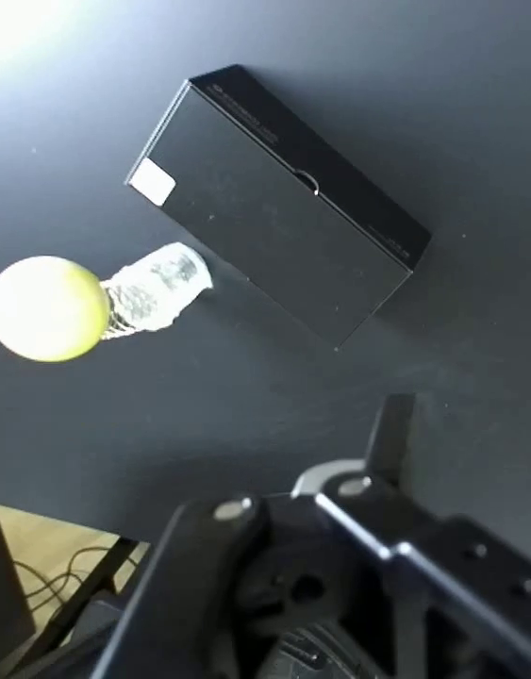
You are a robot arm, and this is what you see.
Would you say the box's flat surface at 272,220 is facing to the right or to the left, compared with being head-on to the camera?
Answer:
to the left
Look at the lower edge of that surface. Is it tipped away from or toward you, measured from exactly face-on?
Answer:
away from me
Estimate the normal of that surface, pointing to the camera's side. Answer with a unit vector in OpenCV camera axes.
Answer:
[-0.39, 0.49, -0.78]
